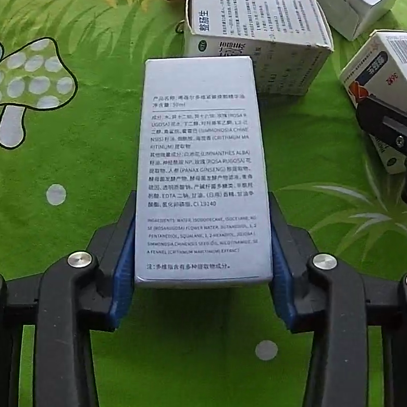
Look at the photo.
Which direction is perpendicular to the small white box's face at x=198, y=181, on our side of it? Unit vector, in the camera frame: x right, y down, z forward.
x=0.03, y=-0.24, z=-0.97
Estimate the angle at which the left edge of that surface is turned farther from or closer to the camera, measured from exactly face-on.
1 deg closer.
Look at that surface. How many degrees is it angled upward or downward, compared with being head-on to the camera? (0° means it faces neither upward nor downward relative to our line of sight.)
18 deg up.
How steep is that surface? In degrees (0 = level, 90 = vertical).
7 deg.
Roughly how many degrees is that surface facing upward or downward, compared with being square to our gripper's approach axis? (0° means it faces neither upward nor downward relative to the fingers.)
45 deg up.
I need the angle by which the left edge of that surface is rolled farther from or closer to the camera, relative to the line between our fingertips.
0 deg.
